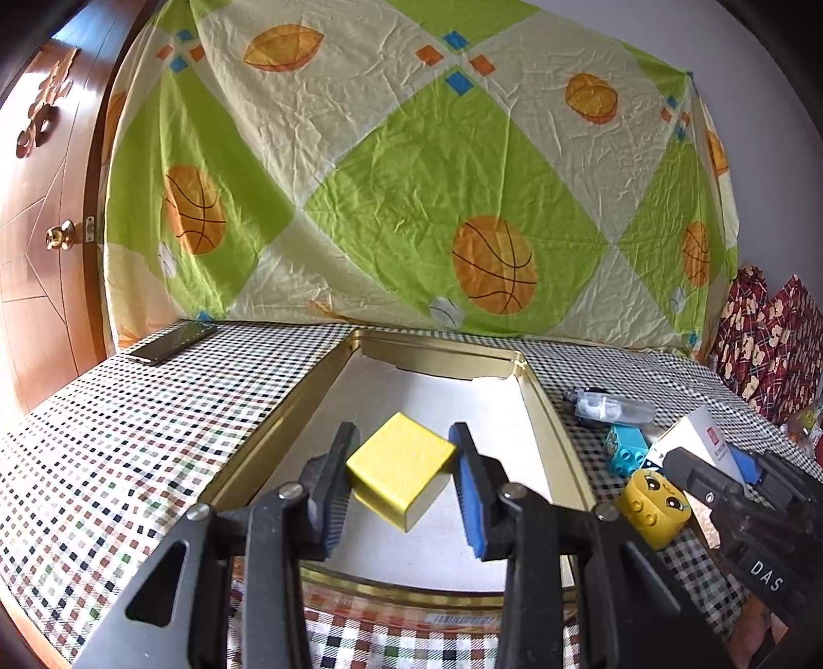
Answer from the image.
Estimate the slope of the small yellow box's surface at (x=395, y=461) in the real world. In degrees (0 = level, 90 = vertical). 21°
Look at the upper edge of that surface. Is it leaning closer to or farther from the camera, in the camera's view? farther
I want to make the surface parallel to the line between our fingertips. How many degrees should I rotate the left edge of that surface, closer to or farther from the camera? turn it 2° closer to the camera
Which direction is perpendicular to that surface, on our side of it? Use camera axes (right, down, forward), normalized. [0.00, -0.78, -0.63]
